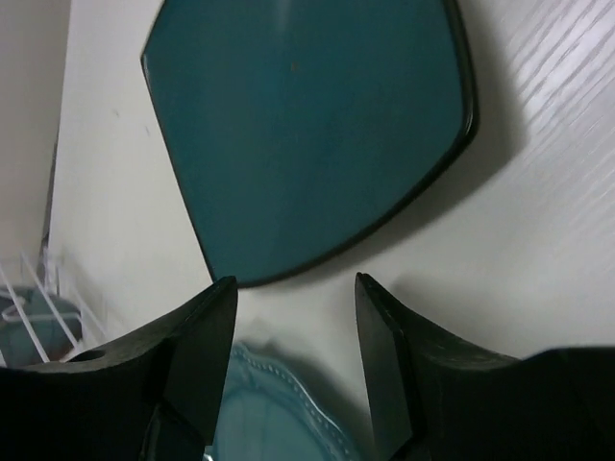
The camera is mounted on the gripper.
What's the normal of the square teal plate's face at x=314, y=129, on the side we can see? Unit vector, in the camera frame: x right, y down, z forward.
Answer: (-0.69, 0.10, -0.71)
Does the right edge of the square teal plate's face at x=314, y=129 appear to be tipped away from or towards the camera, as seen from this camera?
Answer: Towards the camera
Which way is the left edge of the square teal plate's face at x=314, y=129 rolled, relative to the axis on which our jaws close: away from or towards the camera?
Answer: Away from the camera
